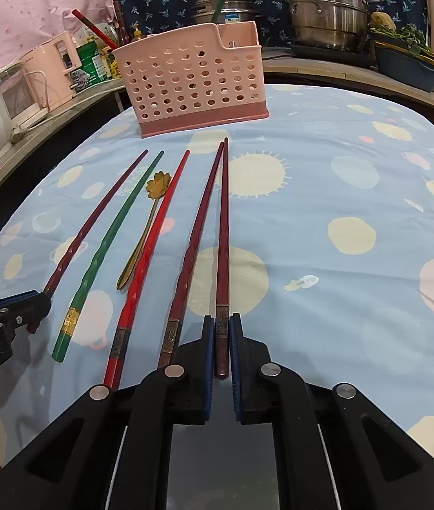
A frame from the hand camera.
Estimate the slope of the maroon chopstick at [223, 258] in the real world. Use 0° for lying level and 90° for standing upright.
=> 1°
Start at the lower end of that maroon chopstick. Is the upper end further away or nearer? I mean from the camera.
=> further away
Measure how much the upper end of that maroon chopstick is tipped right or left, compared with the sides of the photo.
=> right by 1°
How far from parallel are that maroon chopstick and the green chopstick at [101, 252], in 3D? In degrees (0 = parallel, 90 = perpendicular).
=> 9°
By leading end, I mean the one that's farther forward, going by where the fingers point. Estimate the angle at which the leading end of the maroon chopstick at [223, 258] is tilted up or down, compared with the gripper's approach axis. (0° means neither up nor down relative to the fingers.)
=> up by 39°
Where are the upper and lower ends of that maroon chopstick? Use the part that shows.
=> [226, 138] and [220, 379]
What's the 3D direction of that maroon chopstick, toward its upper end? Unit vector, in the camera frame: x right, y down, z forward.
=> x=0.03, y=-0.79, z=0.61
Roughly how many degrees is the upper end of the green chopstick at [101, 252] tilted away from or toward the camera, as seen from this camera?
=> away by 34°
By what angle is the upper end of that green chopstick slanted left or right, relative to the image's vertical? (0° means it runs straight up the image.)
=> right by 27°
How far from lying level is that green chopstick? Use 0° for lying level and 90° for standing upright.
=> 0°
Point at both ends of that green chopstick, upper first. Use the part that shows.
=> [163, 150] and [56, 361]
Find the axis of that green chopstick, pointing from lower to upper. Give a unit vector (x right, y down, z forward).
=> x=0.18, y=-0.80, z=0.58
